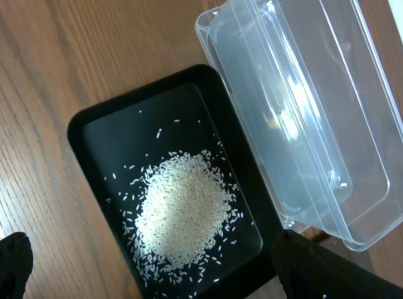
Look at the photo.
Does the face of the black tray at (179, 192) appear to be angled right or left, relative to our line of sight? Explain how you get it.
Normal (right, down, forward): (0.44, -0.03, -0.90)
Result: right

